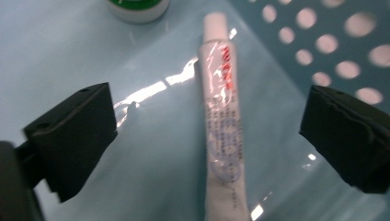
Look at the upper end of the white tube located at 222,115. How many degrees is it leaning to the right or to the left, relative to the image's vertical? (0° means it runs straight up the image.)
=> left by 4 degrees
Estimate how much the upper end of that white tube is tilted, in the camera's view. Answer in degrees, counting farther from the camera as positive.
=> 3
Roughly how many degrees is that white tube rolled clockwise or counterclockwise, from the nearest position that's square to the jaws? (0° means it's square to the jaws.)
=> CCW by 3 degrees
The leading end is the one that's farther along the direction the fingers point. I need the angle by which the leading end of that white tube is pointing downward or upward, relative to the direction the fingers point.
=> up by 68 degrees
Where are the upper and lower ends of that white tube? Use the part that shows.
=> 215,12 and 228,220
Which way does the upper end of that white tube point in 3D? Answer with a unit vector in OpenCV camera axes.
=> (-0.05, -1.00, 0.07)
